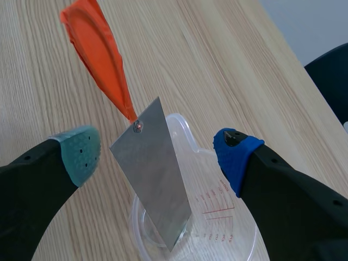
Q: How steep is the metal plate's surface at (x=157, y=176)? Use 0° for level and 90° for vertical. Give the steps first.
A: Normal (right, down, forward): (0.81, 0.27, -0.52)
Up: (0.33, -0.40, -0.85)
Result: 53°
